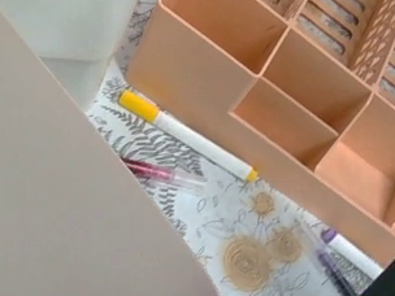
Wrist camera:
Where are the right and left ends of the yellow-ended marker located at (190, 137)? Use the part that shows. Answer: (256, 179) and (121, 94)
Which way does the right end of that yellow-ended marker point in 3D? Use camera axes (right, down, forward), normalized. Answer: x=0.85, y=0.52, z=0.09
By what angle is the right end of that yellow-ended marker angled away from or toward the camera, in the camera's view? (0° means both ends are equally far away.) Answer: 4 degrees away from the camera
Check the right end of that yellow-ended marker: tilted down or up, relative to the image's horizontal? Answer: down
